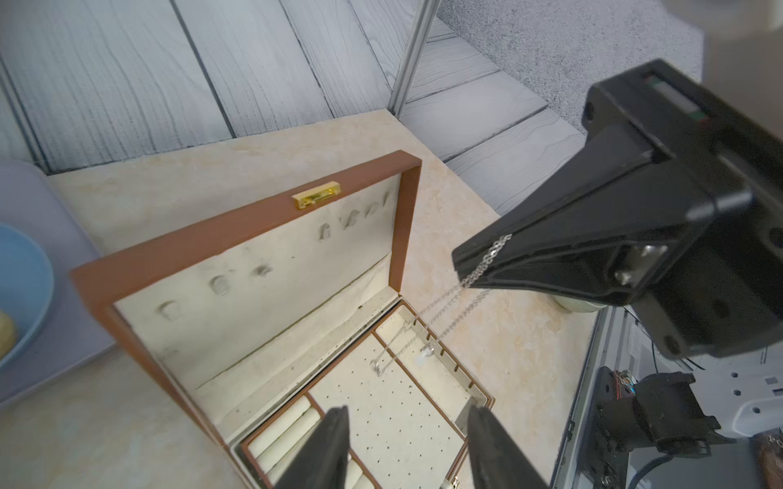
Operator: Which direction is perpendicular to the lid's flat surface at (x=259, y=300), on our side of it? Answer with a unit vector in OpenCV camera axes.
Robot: [0.73, 0.52, -0.44]
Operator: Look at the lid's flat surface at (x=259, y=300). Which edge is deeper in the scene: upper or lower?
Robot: lower
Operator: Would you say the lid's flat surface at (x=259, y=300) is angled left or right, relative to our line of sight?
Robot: right
